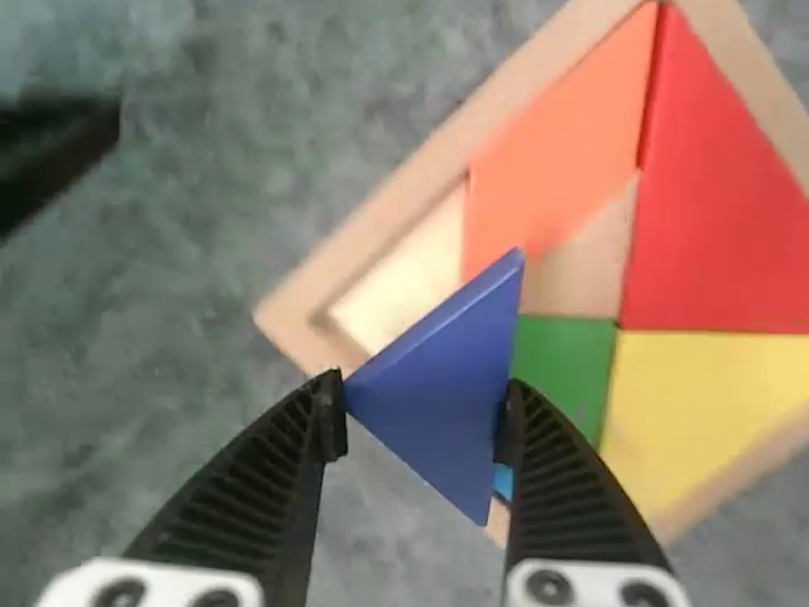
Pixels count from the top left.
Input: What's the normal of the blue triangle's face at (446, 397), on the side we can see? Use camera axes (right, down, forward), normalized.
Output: x=0.06, y=0.36, z=-0.93
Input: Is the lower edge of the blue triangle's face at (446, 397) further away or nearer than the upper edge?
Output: further away
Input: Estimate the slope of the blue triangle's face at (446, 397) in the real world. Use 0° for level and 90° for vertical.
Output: 4°
